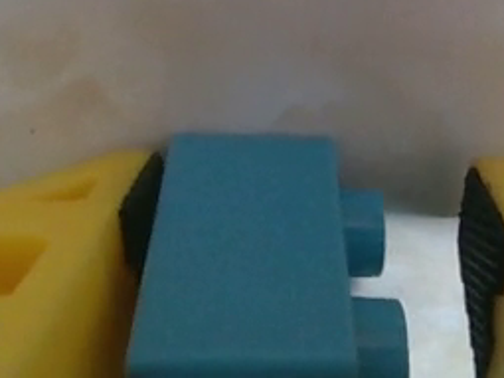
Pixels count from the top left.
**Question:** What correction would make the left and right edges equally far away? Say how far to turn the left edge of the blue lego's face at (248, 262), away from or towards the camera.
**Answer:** turn it 2° towards the camera

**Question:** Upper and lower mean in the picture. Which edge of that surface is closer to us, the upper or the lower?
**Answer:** lower

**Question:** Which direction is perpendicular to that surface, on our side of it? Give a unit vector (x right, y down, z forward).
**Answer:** (-0.02, -0.76, -0.65)

